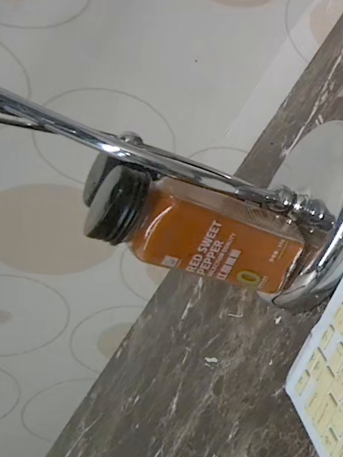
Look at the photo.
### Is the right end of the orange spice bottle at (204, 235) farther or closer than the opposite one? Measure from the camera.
Farther

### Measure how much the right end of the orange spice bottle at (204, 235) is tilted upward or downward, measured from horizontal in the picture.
18 degrees down

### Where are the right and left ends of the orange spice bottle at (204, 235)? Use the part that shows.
(297, 265) and (91, 198)

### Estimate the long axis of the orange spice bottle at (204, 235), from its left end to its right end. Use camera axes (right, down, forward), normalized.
(0.91, 0.36, 0.19)

